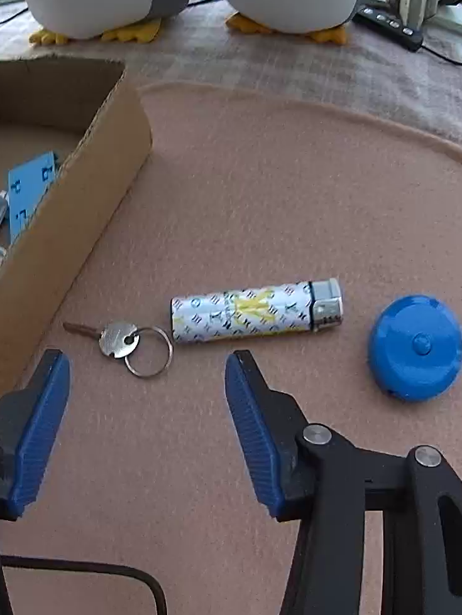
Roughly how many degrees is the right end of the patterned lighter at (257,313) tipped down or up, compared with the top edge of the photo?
7° up
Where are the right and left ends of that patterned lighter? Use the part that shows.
(342,301) and (171,322)
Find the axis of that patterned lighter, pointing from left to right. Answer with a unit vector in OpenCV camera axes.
(0.99, -0.11, -0.02)
